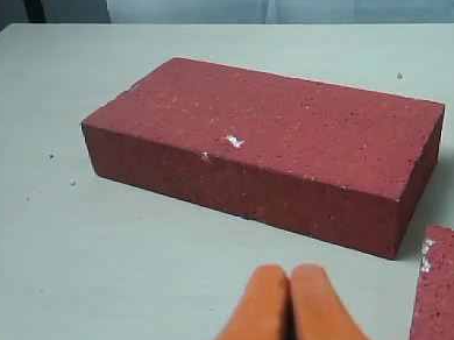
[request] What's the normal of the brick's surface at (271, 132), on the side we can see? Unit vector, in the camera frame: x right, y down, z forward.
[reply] (-0.11, -0.81, -0.58)
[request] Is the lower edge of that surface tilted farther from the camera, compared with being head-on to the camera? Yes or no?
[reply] no
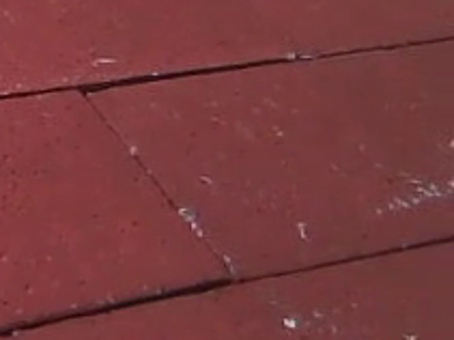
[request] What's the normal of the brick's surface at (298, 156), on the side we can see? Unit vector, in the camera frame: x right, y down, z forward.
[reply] (0.28, -0.74, -0.60)
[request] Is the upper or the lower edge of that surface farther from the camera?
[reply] the upper edge
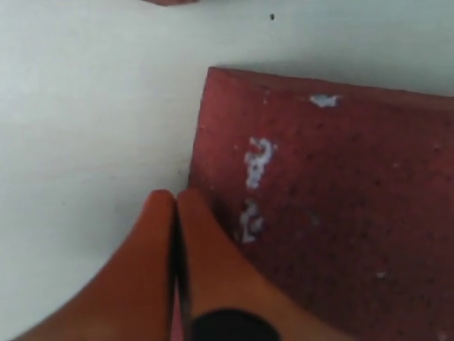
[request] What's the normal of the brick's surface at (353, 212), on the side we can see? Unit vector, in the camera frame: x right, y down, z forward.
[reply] (0.29, 0.32, -0.90)
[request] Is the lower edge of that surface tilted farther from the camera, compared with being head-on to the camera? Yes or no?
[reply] yes
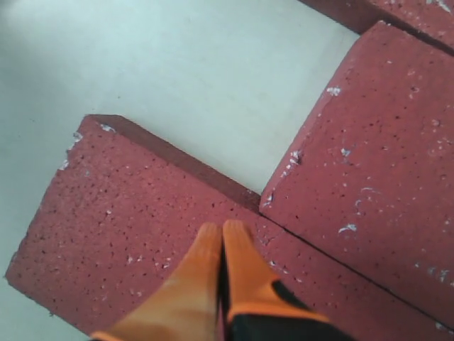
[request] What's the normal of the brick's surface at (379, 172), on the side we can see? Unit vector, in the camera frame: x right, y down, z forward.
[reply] (-0.10, 0.12, -0.99)
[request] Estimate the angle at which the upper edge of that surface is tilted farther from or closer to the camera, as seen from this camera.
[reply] 8 degrees closer to the camera
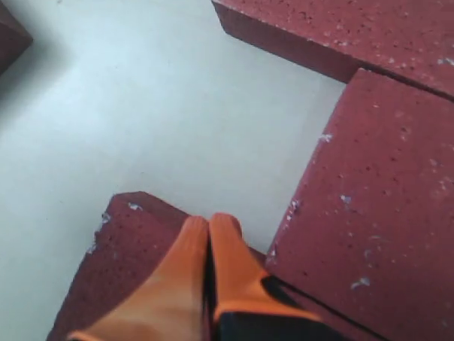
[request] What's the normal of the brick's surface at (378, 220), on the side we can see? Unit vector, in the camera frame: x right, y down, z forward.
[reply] (-0.13, -0.05, -0.99)
